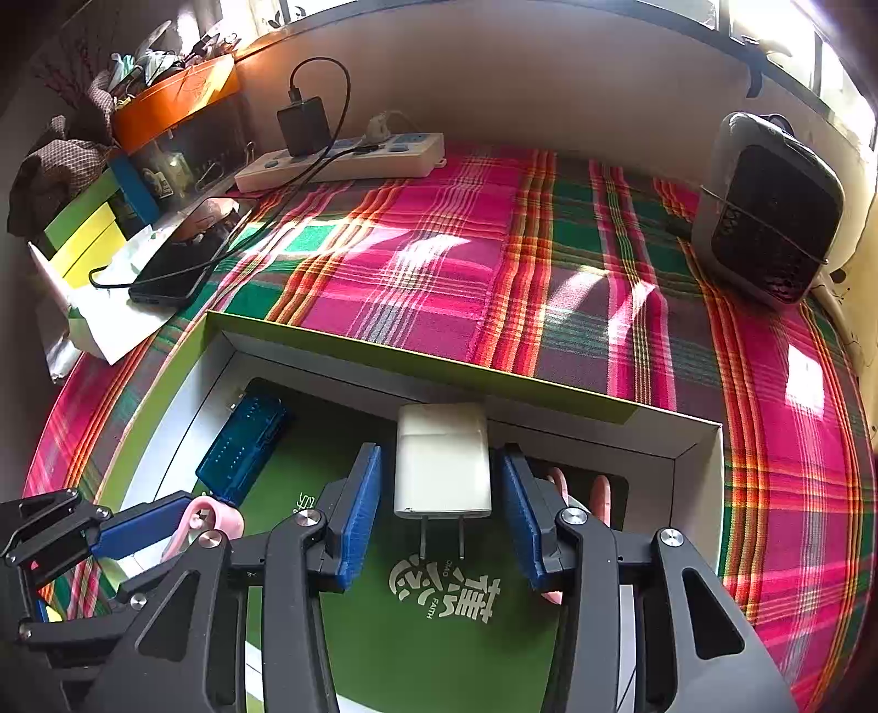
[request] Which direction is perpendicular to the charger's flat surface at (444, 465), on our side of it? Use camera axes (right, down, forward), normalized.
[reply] x=-0.06, y=-0.55, z=-0.84
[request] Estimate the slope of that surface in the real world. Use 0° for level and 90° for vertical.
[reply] 3°
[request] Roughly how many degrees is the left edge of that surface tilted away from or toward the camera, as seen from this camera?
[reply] away from the camera by 2°
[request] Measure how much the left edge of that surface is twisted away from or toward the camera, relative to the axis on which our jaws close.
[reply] away from the camera by 4°
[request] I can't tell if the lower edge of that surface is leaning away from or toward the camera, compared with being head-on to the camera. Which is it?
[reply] toward the camera
